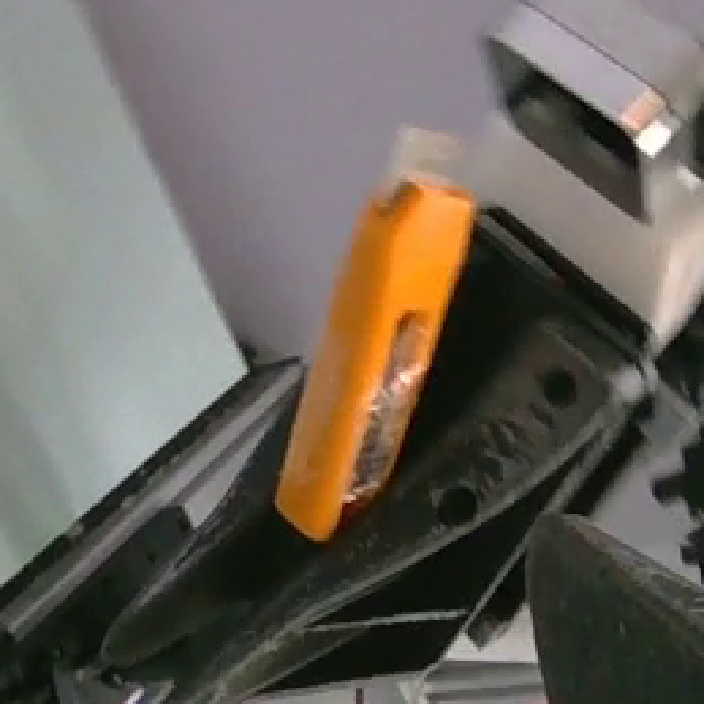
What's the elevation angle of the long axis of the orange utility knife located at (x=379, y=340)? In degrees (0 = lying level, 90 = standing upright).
44 degrees.
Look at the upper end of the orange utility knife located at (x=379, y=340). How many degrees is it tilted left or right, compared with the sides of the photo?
19 degrees right.
